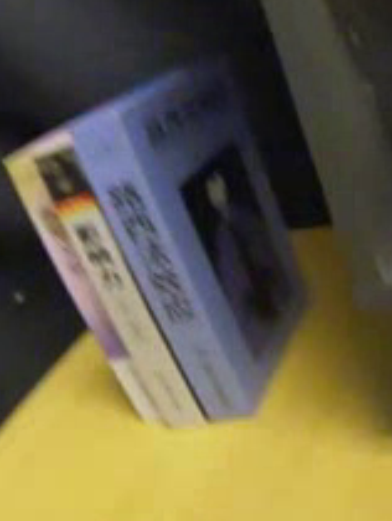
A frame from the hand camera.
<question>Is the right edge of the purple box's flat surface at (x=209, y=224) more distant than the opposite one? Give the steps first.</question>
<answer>Normal (right, down, forward): [0.86, -0.18, -0.48]
Result: yes</answer>
